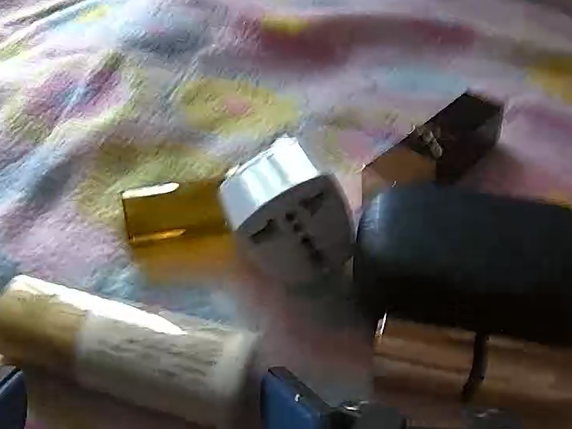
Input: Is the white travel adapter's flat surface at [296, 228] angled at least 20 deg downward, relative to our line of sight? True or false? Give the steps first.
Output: Normal (right, down, forward): [0.26, 0.49, -0.83]
Result: True.
